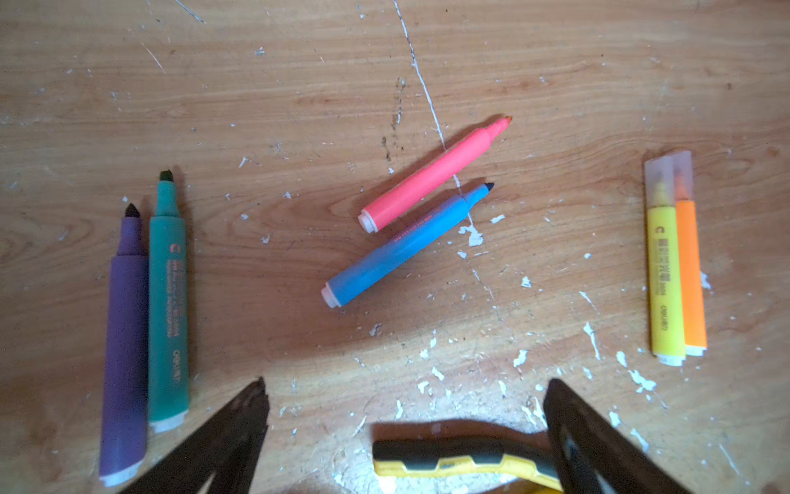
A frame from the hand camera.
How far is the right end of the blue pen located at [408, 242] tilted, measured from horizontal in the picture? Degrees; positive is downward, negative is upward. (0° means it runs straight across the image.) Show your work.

Ends: right [493, 183]; left [325, 301]
Result: -35

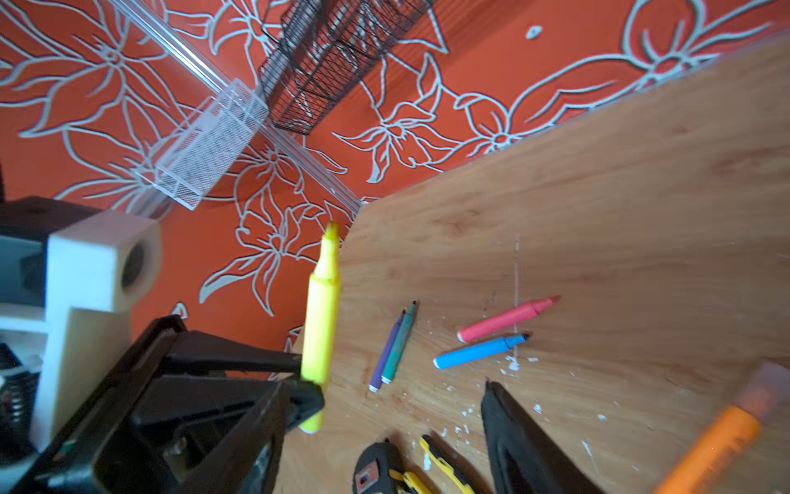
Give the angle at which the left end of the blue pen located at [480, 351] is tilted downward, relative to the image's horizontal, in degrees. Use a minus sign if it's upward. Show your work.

Ends: left [434, 364]; right [529, 336]
Result: 16

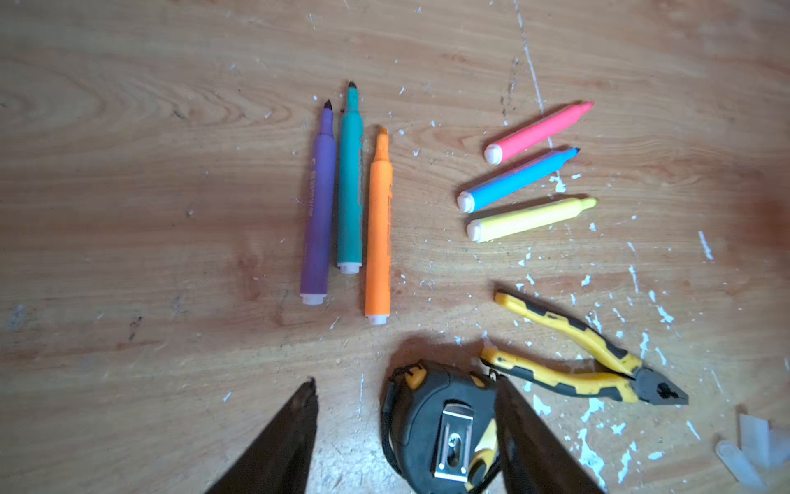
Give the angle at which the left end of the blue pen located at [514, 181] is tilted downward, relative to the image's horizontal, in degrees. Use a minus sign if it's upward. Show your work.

Ends: left [459, 207]; right [579, 149]
Result: 26

